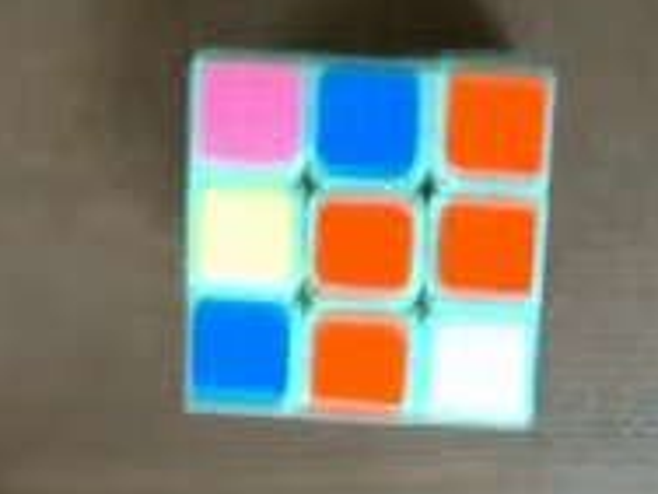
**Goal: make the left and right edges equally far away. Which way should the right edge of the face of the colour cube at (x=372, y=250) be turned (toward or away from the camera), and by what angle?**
turn it away from the camera by 4°

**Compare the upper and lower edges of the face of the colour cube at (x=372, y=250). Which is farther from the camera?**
lower

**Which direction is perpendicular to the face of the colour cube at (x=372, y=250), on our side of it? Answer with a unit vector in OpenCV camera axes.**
(-0.10, 0.19, -0.98)

